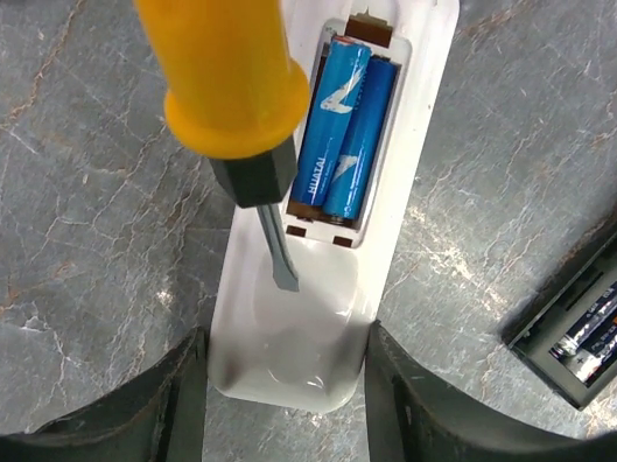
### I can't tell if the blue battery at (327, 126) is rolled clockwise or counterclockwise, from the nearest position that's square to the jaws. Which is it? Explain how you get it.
Ends: upper (353, 41); lower (304, 204)
Axis, lower to upper (right, down, forward): (0.29, -0.95, -0.10)
Fingers: (-0.03, -0.69, 0.73)
Result: CW.

